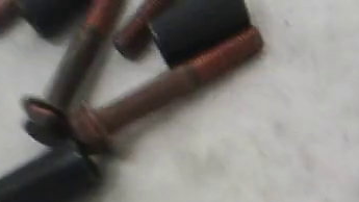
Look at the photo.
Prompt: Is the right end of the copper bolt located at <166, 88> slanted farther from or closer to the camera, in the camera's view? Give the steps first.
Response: Ends: right <261, 38>; left <74, 136>
Axis, left to right (right, down, forward): [0.88, -0.45, 0.17]
Result: Farther from the camera.

